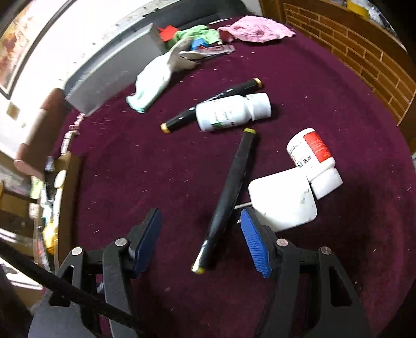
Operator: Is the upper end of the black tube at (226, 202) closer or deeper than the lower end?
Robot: deeper
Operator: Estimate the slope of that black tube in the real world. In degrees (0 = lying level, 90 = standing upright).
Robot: 0 degrees
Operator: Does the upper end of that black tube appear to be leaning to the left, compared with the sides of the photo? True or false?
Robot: false
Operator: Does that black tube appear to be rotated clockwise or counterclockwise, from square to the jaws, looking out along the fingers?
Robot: clockwise
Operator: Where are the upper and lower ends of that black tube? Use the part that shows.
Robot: (250, 128) and (197, 273)
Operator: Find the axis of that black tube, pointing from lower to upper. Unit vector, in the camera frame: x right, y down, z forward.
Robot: x=0.35, y=-0.89, z=0.28
